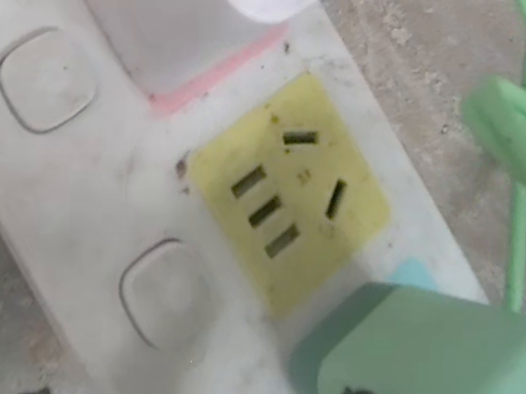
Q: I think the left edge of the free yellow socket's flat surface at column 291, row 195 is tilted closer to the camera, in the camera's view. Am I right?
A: yes
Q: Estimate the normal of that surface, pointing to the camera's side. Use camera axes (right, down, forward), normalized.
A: x=0.41, y=-0.01, z=-0.91
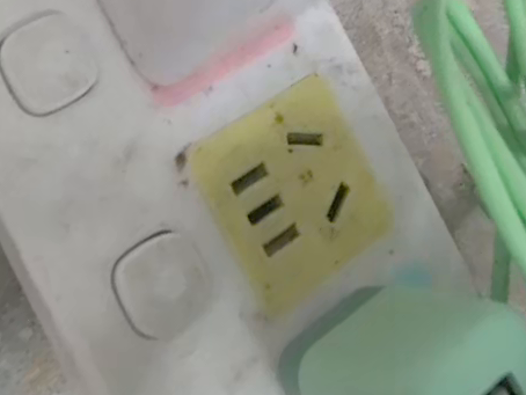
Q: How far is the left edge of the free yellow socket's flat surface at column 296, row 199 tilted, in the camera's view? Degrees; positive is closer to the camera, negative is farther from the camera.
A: 26
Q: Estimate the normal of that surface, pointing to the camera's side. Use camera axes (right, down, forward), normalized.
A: x=0.39, y=-0.06, z=-0.92
